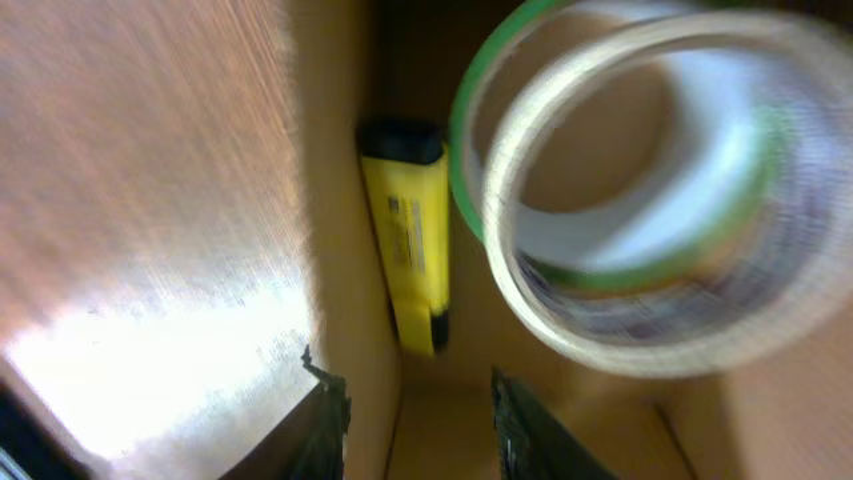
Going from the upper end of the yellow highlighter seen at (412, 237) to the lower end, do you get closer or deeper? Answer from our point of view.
deeper

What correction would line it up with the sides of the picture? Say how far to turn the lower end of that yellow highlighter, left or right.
turn it left by 7 degrees

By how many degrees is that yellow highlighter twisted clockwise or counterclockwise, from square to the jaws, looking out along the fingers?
counterclockwise by 6 degrees

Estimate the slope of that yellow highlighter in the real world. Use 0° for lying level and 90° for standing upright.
10 degrees

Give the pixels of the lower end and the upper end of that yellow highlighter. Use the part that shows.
(428, 355) and (397, 117)

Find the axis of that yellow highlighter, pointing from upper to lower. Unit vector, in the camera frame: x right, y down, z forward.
x=0.09, y=0.82, z=0.56

